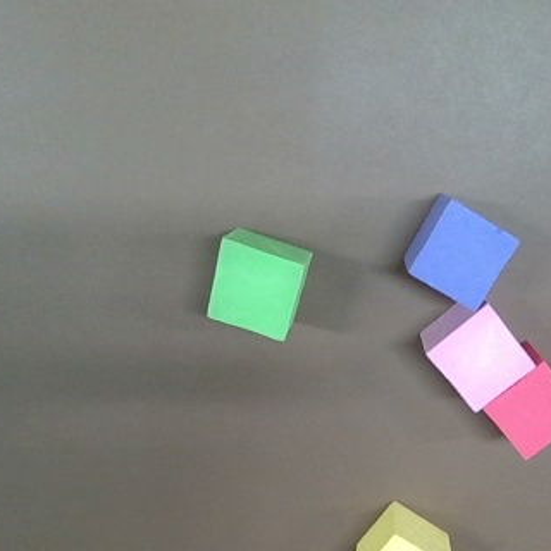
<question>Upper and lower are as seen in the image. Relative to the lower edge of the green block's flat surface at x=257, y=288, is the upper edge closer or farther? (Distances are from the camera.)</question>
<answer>Closer</answer>
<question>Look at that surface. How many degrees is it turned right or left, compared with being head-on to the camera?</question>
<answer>11° left</answer>
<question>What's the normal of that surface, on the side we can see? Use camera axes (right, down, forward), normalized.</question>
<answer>(-0.15, 0.21, -0.96)</answer>
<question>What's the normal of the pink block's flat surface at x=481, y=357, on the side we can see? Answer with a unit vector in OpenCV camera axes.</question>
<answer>(-0.18, 0.19, -0.96)</answer>
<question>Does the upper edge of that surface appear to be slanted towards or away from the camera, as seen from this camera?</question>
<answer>Towards the camera</answer>
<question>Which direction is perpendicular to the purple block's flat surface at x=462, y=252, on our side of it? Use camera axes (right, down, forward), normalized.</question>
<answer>(-0.17, 0.25, -0.95)</answer>
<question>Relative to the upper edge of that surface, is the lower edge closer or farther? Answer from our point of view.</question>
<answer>Farther</answer>
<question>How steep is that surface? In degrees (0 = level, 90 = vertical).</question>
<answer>5°</answer>
